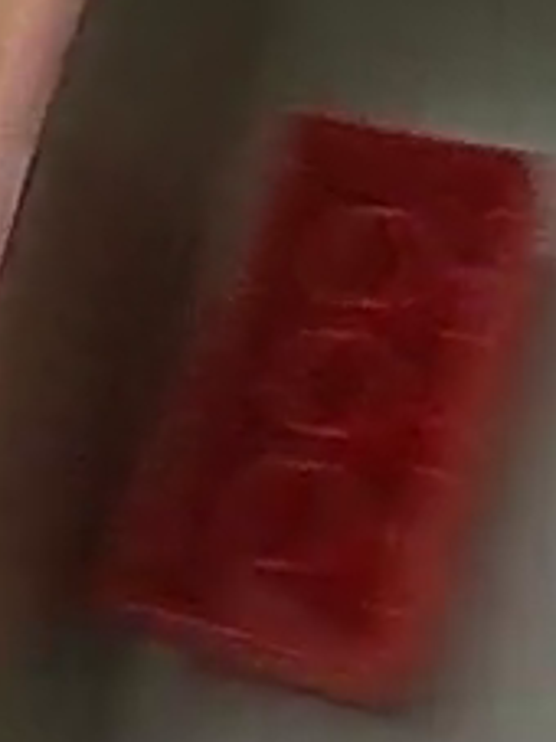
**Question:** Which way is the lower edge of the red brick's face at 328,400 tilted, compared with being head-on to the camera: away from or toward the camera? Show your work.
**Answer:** Normal (right, down, forward): (-0.19, -0.35, -0.92)
Result: toward the camera

